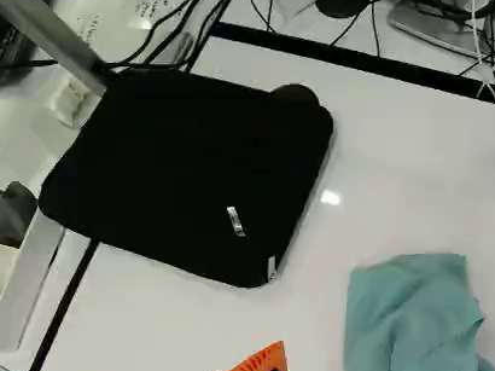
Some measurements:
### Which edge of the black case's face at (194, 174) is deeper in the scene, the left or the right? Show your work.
Normal (right, down, forward): x=-0.41, y=-0.44, z=-0.80
Result: The left edge.

